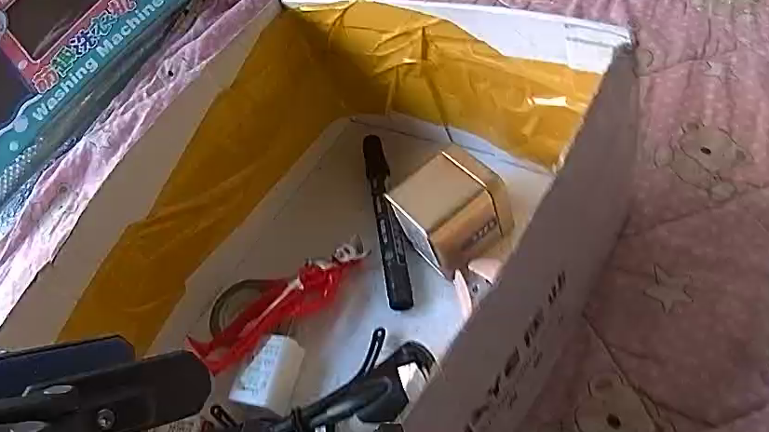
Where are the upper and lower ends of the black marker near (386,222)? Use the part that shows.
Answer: (368,135) and (403,310)
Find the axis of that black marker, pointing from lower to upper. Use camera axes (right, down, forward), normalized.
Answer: [-0.15, -0.75, 0.65]
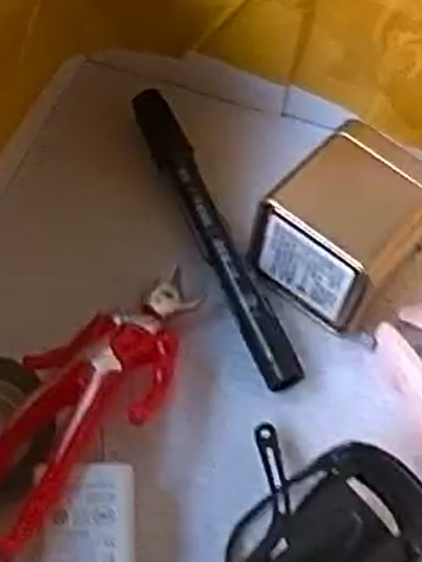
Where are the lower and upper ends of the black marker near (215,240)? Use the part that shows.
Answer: (290,388) and (143,91)
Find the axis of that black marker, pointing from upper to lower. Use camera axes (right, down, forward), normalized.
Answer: [0.40, 0.81, -0.44]
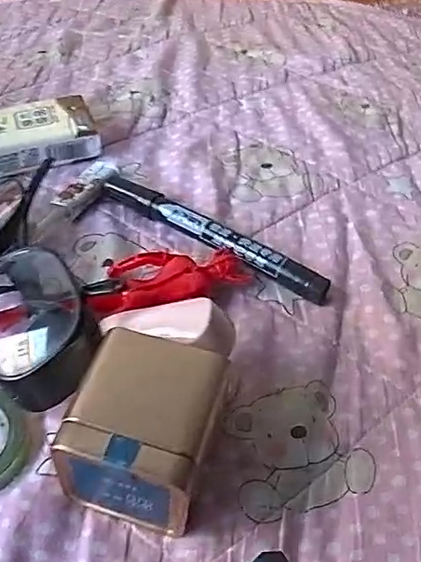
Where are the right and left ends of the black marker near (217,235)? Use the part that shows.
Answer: (327,295) and (103,181)
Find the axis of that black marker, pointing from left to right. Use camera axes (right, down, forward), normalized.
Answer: [0.81, 0.45, -0.37]
